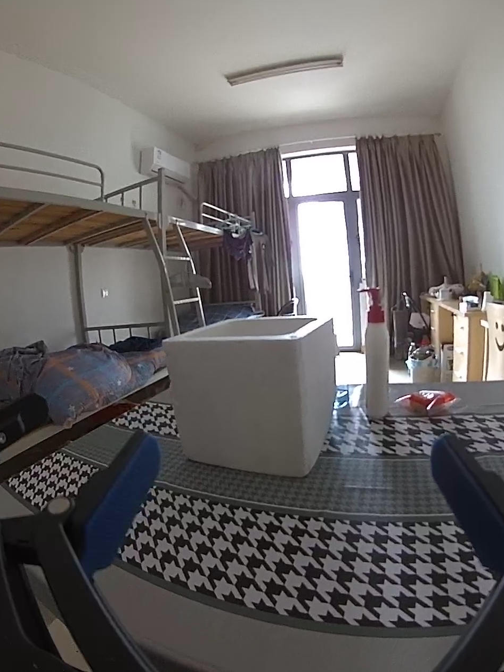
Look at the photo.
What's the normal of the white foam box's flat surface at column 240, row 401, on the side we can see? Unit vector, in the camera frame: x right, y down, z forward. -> (-0.40, 0.19, -0.90)
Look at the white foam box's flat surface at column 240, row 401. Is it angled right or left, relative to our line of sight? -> Left.
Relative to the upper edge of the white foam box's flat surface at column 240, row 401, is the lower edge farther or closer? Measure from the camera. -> Farther.
